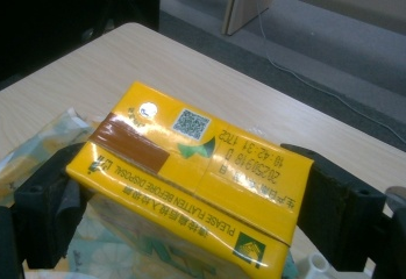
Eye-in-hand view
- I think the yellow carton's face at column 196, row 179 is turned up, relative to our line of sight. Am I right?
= Yep.
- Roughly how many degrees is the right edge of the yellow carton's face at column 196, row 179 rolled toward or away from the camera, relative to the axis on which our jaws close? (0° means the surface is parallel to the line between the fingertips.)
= 1° away.
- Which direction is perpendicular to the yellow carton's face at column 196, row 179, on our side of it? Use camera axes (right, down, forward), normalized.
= [0.18, -0.48, -0.86]
